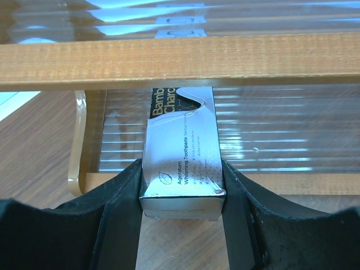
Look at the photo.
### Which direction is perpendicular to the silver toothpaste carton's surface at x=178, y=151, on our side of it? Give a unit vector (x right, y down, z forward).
(0.00, -0.54, -0.84)

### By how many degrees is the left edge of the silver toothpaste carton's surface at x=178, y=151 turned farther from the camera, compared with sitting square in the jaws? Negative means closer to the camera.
-1

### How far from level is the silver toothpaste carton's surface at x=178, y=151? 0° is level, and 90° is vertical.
16 deg

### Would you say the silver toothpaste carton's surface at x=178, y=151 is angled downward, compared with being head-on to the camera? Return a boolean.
false

